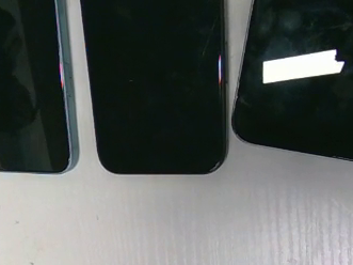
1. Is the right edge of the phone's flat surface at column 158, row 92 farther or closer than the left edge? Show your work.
Normal (right, down, forward): x=-0.34, y=0.12, z=-0.93
Result: closer
